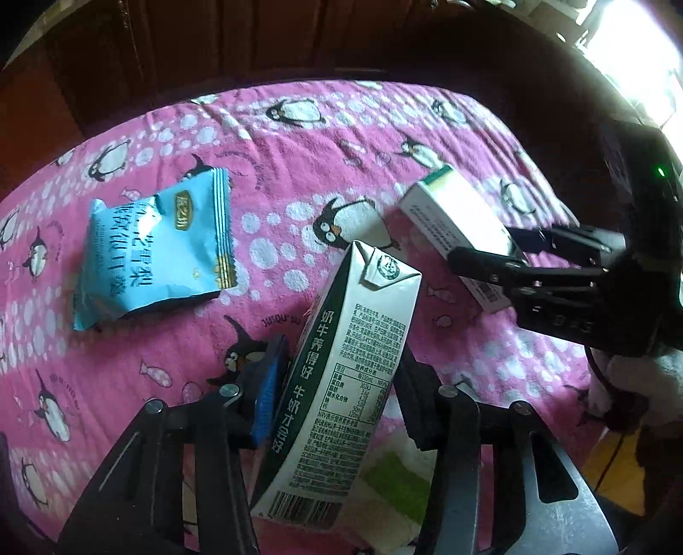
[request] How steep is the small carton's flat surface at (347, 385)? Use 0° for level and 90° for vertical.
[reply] 6 deg
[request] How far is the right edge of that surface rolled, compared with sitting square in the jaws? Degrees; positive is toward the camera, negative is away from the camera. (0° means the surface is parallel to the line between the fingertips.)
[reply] -15
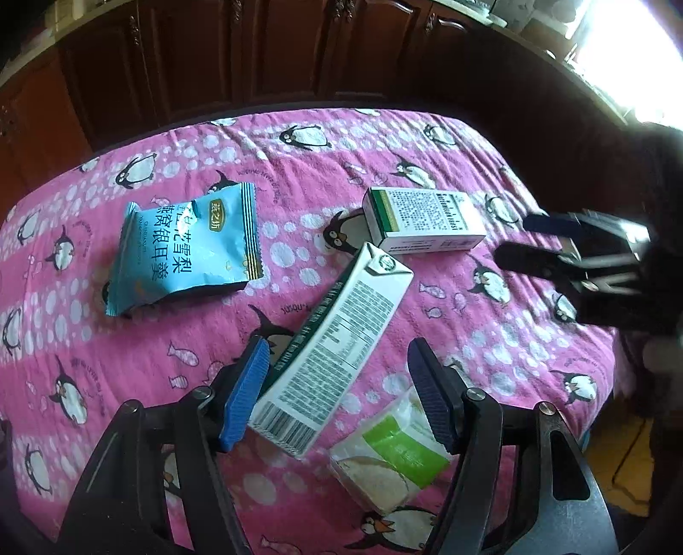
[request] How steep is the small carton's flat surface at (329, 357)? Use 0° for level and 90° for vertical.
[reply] 3 deg
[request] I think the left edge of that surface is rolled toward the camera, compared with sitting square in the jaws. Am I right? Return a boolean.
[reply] true
